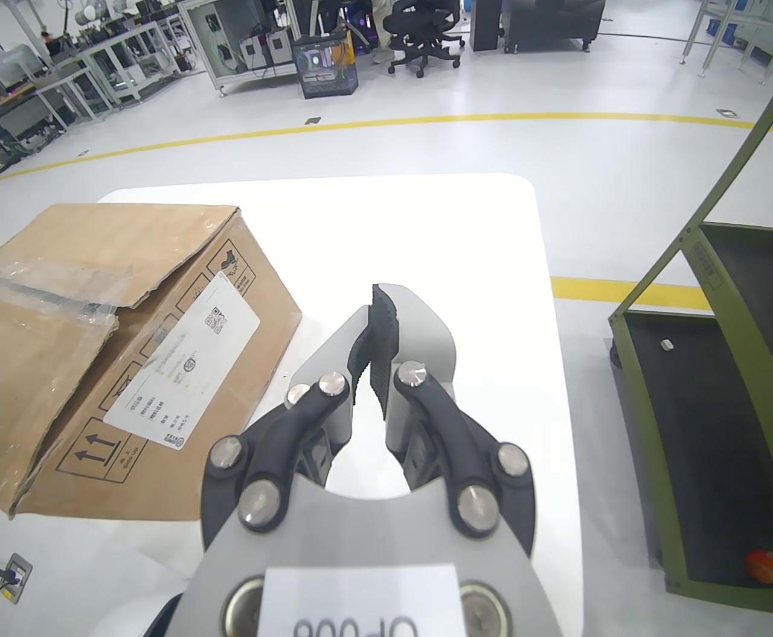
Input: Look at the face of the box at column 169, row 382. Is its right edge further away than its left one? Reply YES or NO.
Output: YES
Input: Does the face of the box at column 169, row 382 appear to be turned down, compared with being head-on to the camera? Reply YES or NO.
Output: YES
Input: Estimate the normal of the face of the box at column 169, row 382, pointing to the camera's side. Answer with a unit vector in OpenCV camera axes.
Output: [0.95, 0.18, -0.26]
